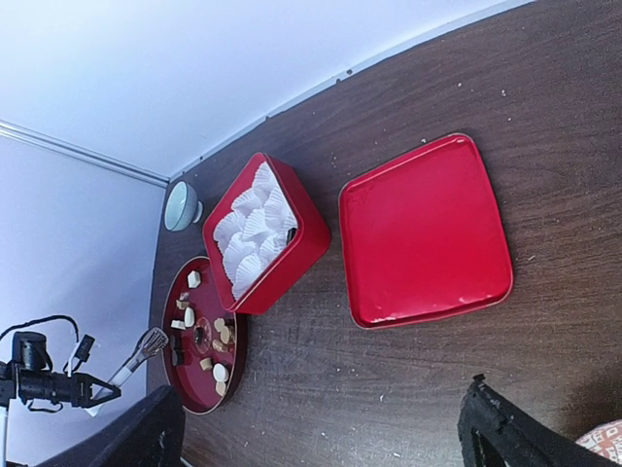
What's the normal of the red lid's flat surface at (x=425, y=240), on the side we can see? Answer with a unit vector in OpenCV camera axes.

(-0.67, -0.23, -0.70)

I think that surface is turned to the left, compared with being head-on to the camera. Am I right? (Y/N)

Y

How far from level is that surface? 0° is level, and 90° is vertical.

0°

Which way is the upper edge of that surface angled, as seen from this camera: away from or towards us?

Away

